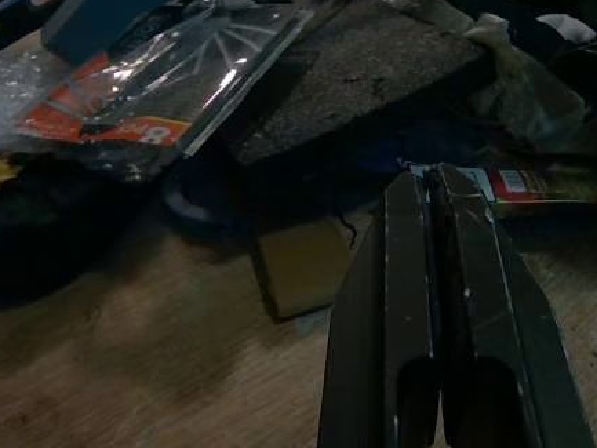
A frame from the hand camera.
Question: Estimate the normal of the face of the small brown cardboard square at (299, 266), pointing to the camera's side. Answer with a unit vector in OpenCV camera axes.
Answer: x=0.03, y=-0.72, z=-0.69

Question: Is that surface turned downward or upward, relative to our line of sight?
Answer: Up.

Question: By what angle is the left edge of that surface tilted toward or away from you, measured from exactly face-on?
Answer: Toward by 2°.

